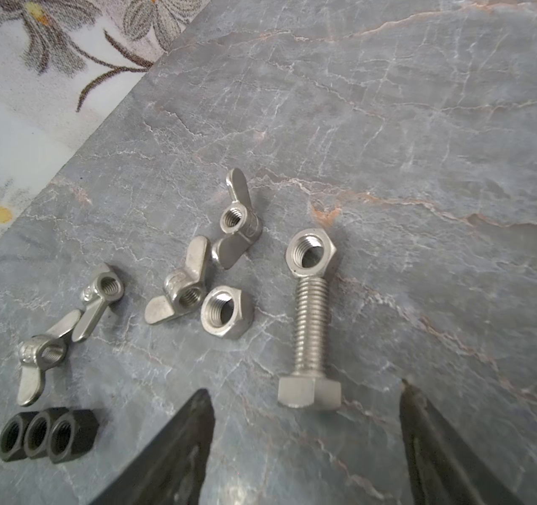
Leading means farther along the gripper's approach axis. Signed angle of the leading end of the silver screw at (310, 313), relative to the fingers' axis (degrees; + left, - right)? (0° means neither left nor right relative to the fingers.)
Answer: -1
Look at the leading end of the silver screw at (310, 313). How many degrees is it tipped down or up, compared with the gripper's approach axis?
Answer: 29° up.
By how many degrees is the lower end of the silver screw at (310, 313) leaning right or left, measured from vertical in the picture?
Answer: 0°.
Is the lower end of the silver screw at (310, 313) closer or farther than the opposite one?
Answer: Closer.
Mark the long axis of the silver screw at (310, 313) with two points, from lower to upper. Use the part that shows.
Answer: (310, 409) and (309, 228)
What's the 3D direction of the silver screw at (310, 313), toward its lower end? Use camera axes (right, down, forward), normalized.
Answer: (-0.07, 0.85, -0.53)
